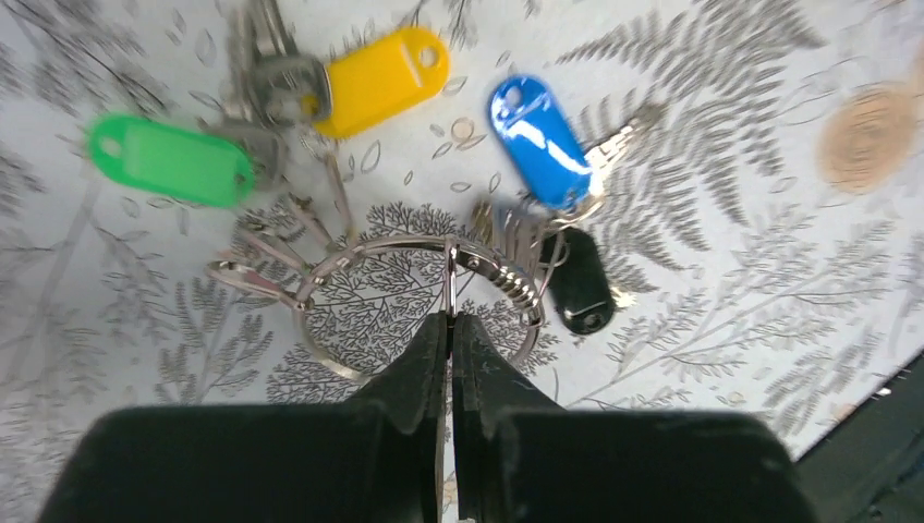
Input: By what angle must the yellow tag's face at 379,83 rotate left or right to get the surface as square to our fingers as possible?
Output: turn it 10 degrees left
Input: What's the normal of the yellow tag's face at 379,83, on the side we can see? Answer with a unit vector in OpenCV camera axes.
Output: [0.14, 0.30, -0.94]
